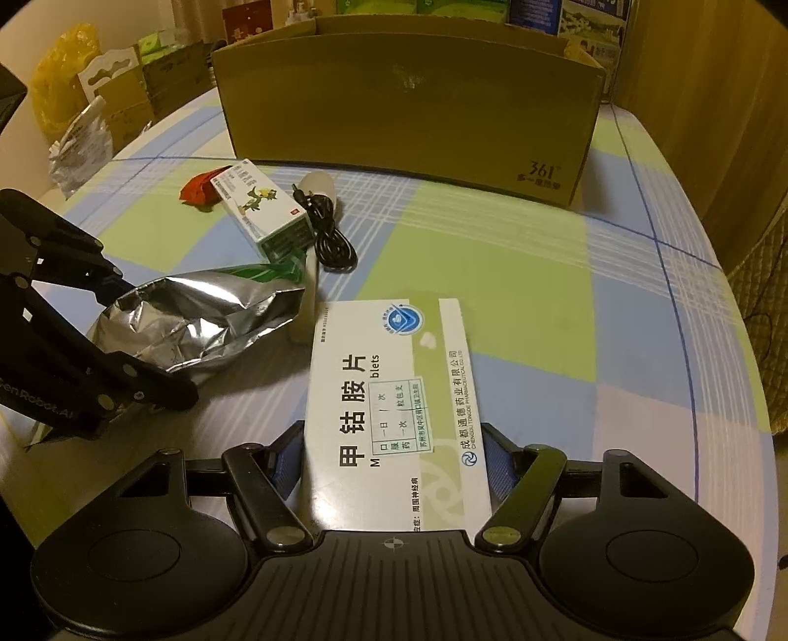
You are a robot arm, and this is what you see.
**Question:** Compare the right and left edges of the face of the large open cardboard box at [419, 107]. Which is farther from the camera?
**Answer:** The left edge.

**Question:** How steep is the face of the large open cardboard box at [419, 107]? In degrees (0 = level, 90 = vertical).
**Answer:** 89 degrees.

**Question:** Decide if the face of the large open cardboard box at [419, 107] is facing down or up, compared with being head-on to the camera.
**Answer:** Down.

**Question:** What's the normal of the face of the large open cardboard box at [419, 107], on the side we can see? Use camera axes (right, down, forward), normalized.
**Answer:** x=-0.29, y=0.77, z=-0.57

